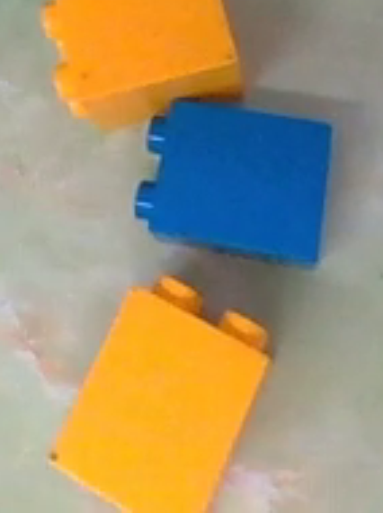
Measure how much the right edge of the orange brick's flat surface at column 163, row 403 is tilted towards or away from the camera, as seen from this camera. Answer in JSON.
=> {"direction": "towards", "degrees": 8}
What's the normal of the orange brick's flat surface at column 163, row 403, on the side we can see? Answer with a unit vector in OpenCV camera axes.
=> x=-0.11, y=-0.13, z=-0.98
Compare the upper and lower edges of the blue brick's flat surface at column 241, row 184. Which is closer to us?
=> the lower edge
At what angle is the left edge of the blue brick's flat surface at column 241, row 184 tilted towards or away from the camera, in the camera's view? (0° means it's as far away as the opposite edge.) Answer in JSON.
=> {"direction": "away", "degrees": 3}
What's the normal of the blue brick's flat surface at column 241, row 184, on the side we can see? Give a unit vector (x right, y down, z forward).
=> x=-0.10, y=-0.10, z=-0.99
